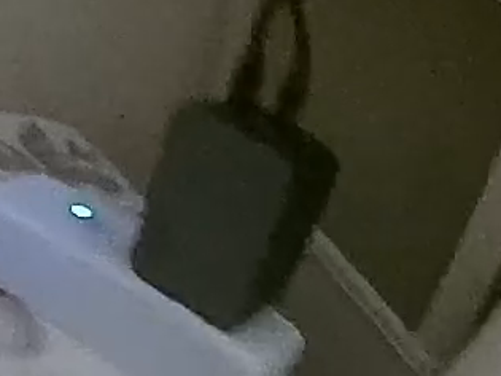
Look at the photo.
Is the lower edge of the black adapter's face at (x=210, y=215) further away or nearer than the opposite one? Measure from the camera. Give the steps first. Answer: Normal (right, down, forward): x=-0.39, y=0.18, z=-0.90
Result: further away
